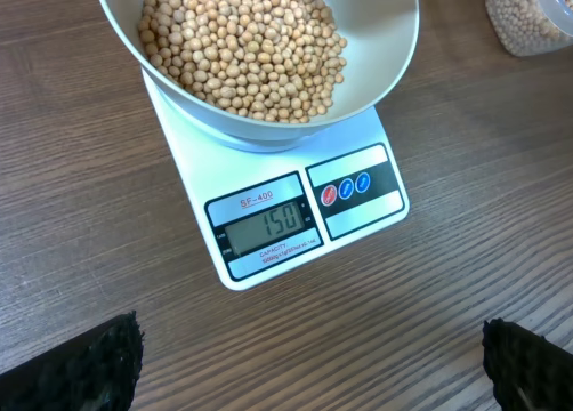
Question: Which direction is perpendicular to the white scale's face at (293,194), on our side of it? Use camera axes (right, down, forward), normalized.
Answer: (0.26, -0.06, -0.96)

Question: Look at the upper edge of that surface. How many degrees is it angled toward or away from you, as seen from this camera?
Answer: 5 deg away.

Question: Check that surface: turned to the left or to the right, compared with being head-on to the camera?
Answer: Right.

